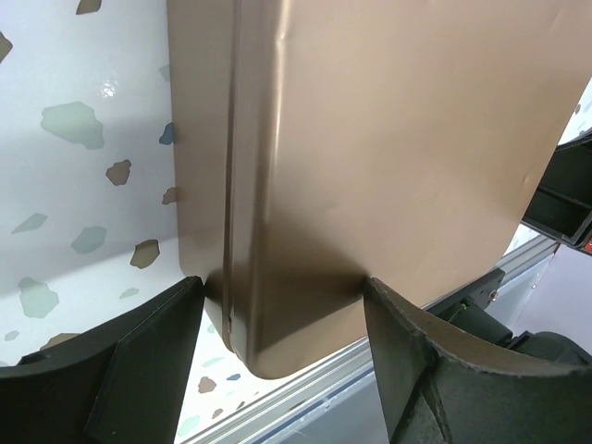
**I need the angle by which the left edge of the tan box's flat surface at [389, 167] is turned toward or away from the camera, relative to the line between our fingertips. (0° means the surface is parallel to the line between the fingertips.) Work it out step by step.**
Normal (right, down, forward): x=0.55, y=0.47, z=-0.70
Line between the fingertips: x=1.00, y=0.00, z=0.00
Result: toward the camera by 33 degrees

